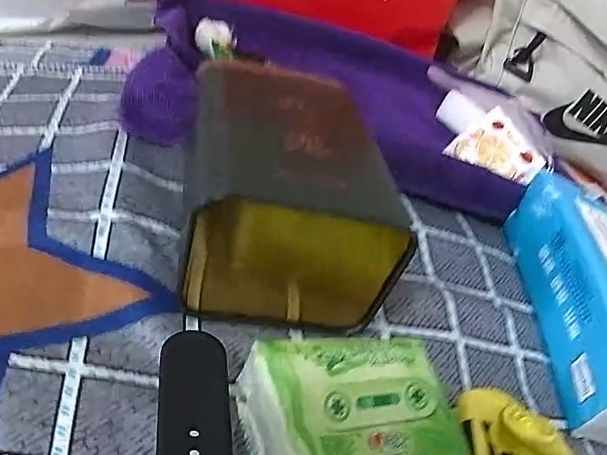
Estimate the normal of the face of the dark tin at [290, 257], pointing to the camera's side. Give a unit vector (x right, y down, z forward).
[0.12, 0.66, -0.74]
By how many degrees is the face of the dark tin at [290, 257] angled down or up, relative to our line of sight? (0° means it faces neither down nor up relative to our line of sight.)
45° down.
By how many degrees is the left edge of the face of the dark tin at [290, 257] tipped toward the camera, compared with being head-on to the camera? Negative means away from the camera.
8
